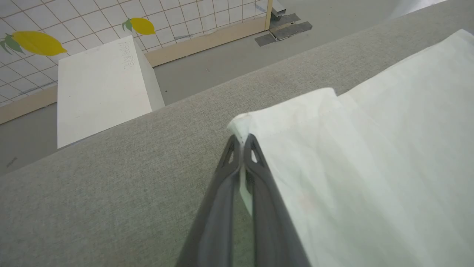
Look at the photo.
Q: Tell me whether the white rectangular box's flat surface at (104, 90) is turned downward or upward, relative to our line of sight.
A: up
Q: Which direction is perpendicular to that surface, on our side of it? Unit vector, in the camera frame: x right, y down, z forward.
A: x=-0.01, y=-0.39, z=-0.92
